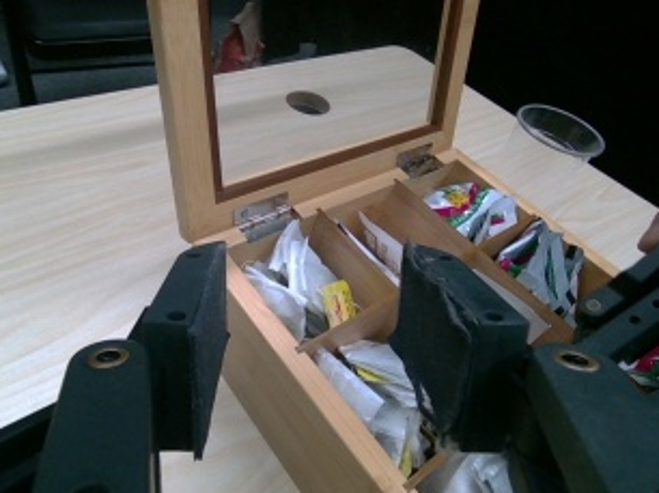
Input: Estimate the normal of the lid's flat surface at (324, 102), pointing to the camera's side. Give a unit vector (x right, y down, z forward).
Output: (0.69, 0.37, -0.62)
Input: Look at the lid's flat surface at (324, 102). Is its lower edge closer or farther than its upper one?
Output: Farther.
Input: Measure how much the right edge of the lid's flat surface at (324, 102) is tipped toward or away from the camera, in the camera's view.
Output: Away from the camera by 44°.
